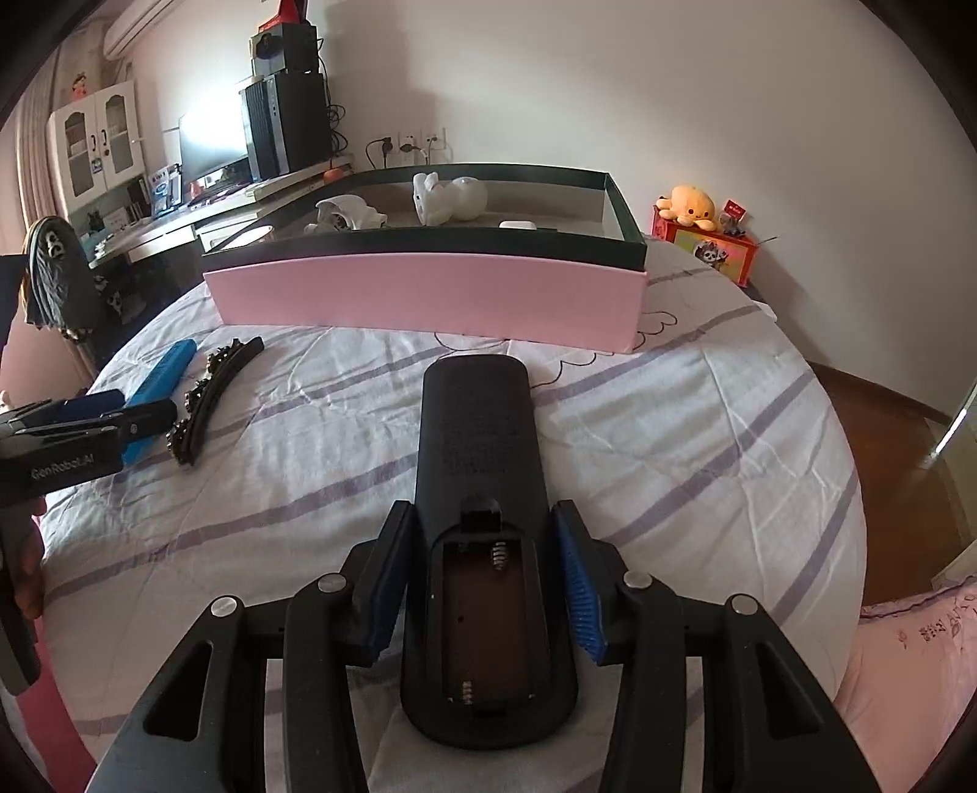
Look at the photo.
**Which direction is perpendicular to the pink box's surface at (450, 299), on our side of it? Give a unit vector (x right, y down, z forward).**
x=-0.21, y=0.65, z=-0.73

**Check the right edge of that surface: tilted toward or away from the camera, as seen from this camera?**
Toward

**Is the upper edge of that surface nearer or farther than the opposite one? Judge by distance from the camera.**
Nearer

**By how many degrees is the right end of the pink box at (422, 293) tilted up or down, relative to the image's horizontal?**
3° down

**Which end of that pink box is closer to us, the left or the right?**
Right

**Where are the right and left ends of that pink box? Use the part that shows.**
(641, 319) and (203, 296)

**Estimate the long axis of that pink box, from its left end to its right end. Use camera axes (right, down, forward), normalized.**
x=0.98, y=0.14, z=-0.15

